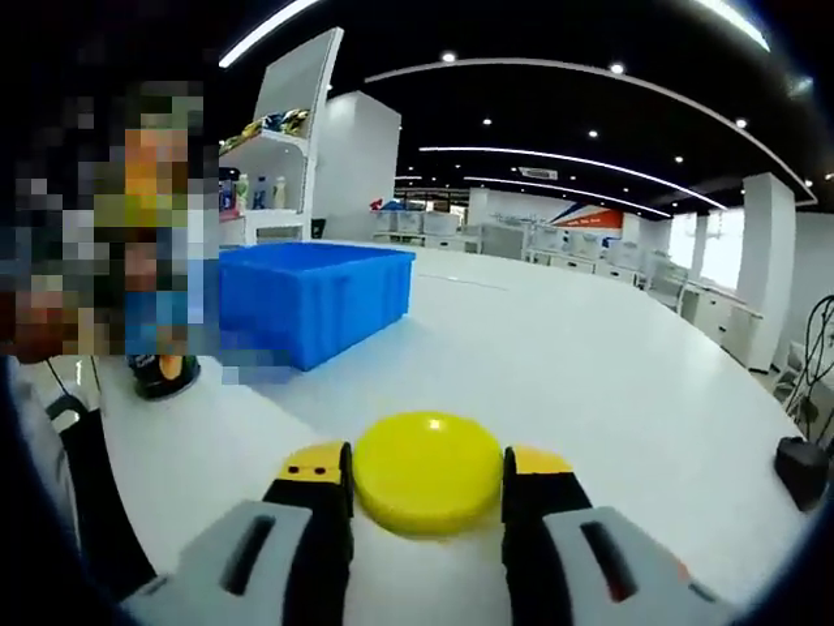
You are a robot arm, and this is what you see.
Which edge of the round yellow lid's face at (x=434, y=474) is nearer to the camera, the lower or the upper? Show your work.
Normal (right, down, forward): x=0.06, y=-0.94, z=-0.33
Result: The lower edge
